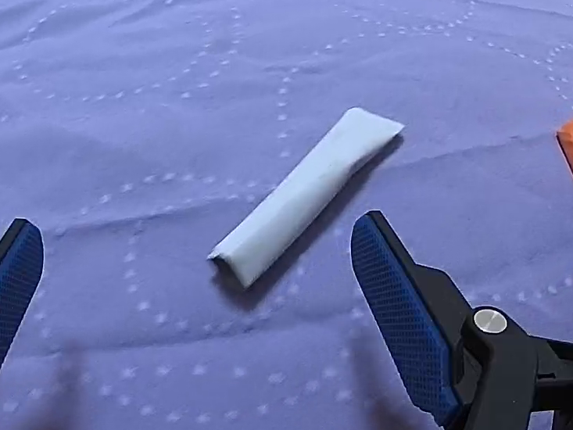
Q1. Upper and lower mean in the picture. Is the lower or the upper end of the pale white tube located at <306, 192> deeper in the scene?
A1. Upper.

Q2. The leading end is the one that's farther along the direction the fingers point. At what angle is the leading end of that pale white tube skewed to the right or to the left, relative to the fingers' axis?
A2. 46 deg right.

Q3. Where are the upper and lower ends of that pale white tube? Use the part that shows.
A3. <382, 106> and <226, 274>

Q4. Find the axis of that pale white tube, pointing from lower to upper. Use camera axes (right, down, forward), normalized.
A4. x=0.57, y=-0.60, z=0.56

